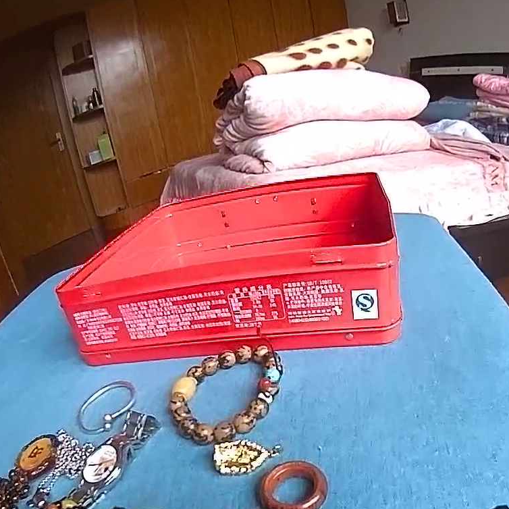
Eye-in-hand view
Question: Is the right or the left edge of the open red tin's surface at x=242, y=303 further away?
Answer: The left edge

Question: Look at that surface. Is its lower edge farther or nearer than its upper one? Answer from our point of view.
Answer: Farther

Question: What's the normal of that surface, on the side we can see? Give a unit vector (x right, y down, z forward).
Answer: x=-0.21, y=0.35, z=-0.91

